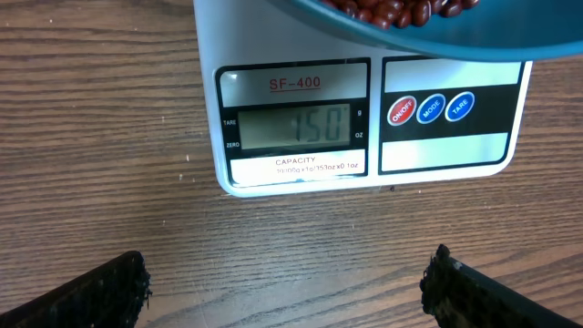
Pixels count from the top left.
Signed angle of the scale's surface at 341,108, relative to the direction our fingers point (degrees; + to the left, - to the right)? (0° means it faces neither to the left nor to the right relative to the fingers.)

-5

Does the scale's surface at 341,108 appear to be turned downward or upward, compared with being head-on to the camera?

Down

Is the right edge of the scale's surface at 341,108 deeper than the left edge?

Yes

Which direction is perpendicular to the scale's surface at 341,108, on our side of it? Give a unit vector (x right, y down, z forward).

[0.08, 0.31, -0.95]

